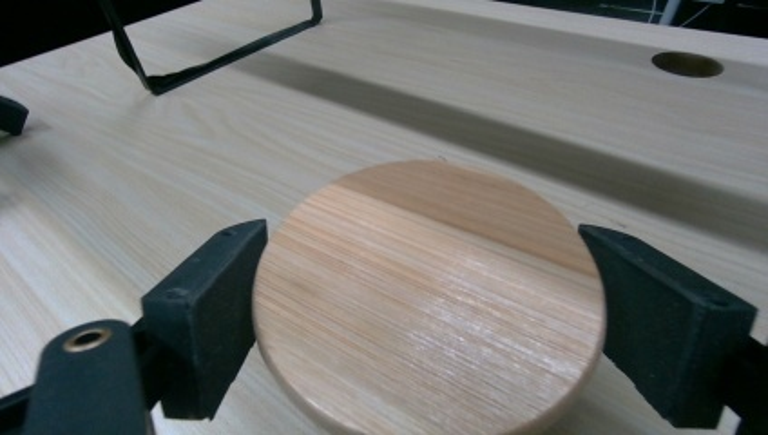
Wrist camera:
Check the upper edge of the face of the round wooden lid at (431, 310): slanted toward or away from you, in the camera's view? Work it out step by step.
Normal (right, down, forward): [-0.06, -0.70, -0.71]
Result: Away.

